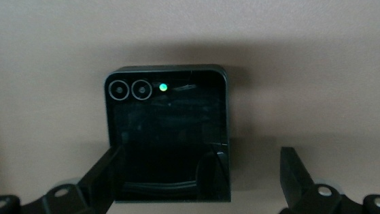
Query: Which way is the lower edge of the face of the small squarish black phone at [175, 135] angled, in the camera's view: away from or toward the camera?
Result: Away from the camera
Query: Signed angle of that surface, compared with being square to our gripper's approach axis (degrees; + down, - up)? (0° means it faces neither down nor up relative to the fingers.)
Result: 0
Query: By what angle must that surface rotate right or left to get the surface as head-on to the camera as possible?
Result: Turn it 13 degrees right
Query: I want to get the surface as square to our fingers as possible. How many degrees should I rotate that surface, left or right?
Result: Turn it 3 degrees right
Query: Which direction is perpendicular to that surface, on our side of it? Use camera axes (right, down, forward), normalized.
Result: x=-0.15, y=0.29, z=-0.94
